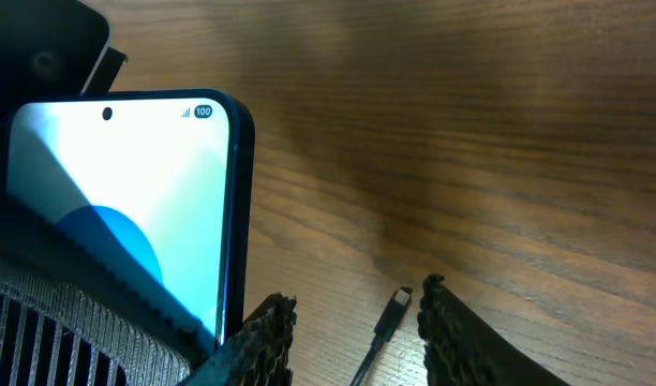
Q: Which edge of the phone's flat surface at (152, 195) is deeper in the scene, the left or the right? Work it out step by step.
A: Normal (right, down, forward): [-0.34, -0.06, -0.94]
Result: the left edge
